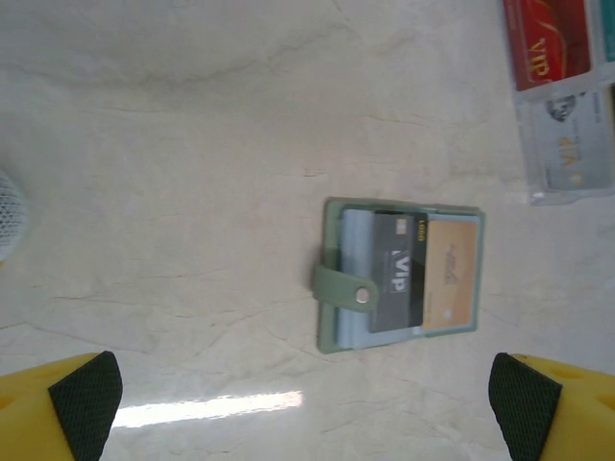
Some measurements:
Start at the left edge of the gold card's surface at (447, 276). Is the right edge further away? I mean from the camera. yes
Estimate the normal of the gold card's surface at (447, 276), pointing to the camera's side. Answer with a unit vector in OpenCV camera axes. [0.52, 0.06, -0.85]
